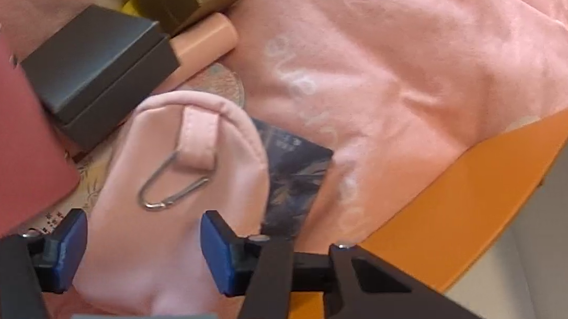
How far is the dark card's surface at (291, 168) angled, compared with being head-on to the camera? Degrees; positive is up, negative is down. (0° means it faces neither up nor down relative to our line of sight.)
7
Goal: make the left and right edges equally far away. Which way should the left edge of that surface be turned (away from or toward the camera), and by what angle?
turn it 9 deg away from the camera
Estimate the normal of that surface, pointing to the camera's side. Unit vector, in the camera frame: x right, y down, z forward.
x=0.14, y=-0.15, z=-0.98
